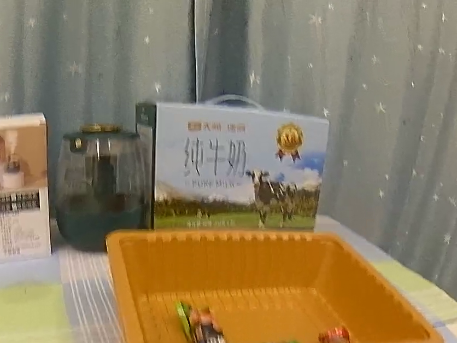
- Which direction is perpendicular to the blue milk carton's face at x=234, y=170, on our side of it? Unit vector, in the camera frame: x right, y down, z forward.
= x=0.41, y=0.18, z=-0.90
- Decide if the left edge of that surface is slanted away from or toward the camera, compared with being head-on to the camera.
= Toward
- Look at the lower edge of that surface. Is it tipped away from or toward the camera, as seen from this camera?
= Away
